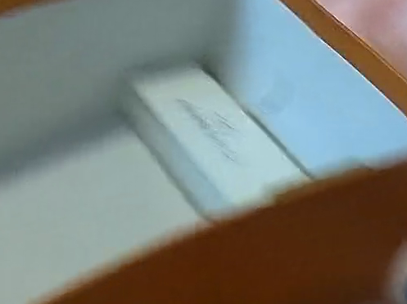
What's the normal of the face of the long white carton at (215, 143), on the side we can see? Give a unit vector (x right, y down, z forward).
(0.12, -0.77, -0.63)
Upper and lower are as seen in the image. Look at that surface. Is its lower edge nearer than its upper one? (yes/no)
Yes
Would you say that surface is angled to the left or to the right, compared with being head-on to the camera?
To the right
